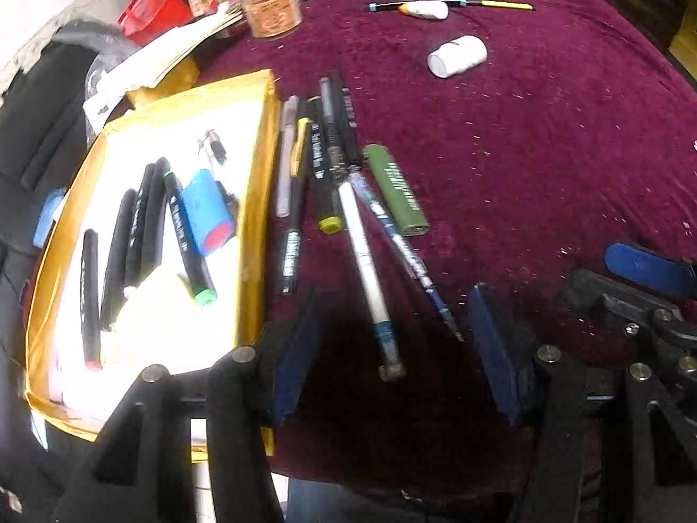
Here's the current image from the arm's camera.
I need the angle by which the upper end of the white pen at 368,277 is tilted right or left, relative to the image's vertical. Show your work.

Ends: upper 341,174; lower 399,378
Result: 16 degrees left.

